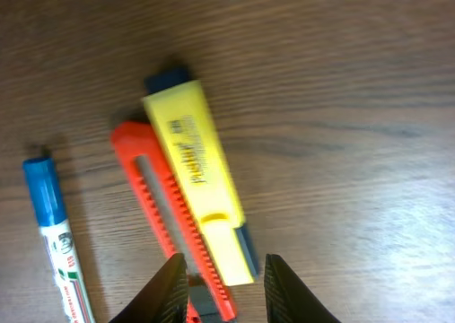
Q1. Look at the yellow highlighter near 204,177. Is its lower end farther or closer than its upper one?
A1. farther

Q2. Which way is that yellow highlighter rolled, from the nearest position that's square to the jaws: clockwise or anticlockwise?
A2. anticlockwise

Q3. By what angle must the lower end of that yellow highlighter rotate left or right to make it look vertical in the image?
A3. turn it left by 22°

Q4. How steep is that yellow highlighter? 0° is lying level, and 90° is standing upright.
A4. 0°

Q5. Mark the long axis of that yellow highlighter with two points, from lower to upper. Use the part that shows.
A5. 247,284 and 163,72

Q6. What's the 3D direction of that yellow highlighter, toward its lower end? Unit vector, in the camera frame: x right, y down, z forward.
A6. (0.33, 0.90, 0.27)

